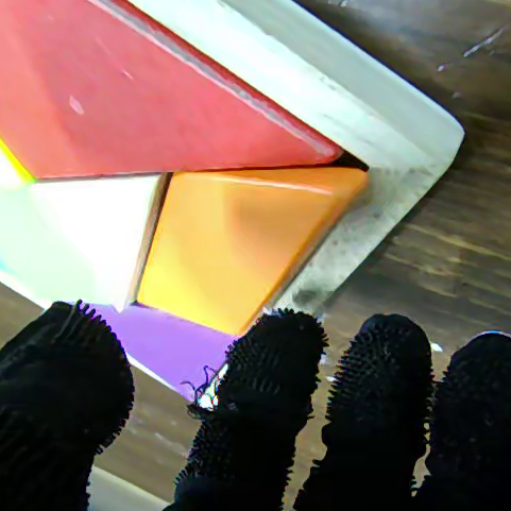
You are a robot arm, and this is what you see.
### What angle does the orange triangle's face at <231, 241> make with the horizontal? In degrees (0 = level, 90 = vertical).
0°

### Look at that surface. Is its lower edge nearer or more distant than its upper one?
more distant

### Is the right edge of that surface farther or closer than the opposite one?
closer

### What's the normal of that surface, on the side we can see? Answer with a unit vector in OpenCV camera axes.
x=-0.46, y=0.68, z=-0.58

